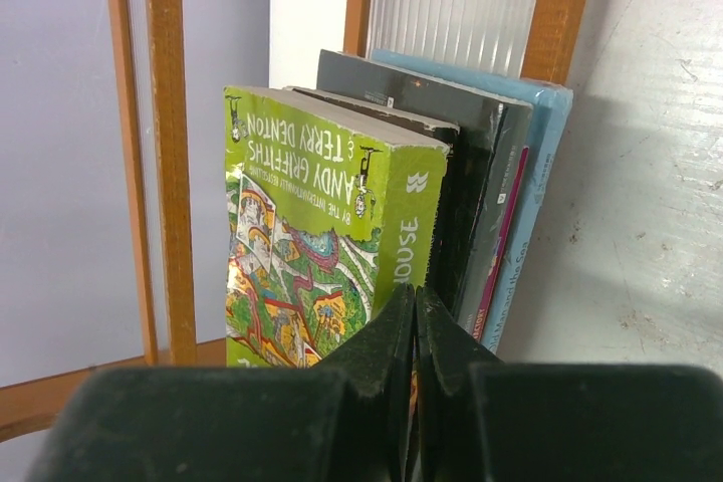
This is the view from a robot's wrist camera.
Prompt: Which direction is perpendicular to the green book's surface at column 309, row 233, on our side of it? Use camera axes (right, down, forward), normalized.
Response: x=-0.83, y=0.15, z=-0.54

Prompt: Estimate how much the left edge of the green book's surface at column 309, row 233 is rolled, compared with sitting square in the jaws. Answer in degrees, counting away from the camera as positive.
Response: 48

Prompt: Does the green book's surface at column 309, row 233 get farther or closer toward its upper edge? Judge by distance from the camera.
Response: Closer.

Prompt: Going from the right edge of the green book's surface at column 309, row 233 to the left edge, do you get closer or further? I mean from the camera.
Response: Further.

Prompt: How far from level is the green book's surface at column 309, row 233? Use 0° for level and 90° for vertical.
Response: 5 deg.

